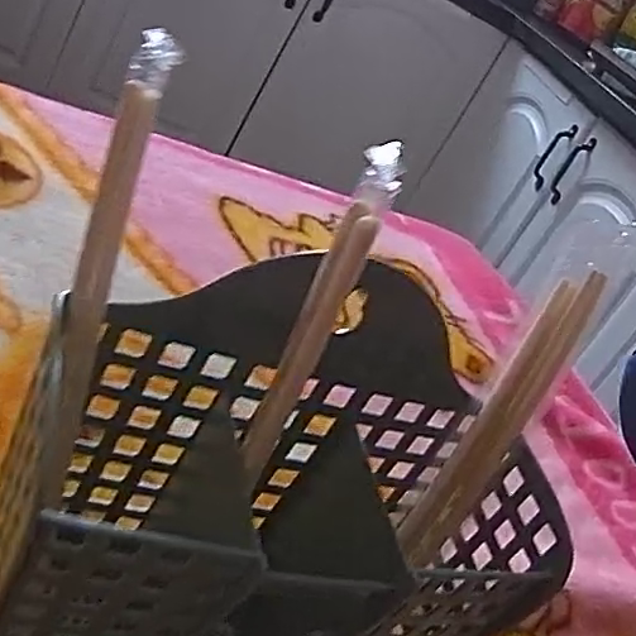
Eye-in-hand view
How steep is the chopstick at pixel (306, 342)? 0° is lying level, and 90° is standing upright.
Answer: 82 degrees.
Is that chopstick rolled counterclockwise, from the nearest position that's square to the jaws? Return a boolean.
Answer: False
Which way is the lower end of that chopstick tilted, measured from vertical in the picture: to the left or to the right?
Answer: Left.
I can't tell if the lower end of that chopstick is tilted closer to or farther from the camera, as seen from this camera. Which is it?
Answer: Farther.
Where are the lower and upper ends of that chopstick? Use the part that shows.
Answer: (243, 477) and (368, 206)
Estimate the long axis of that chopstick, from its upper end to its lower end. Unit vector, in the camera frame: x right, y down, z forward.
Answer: [-0.35, 0.76, 0.54]
